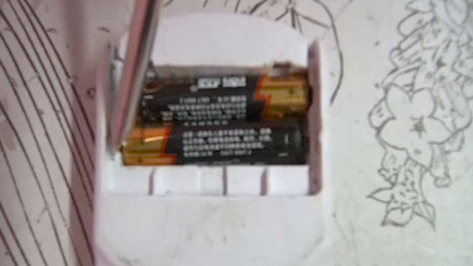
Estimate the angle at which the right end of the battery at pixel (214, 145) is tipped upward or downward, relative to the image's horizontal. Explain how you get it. Ends: right (307, 141); left (122, 149)
Result: 2° up.
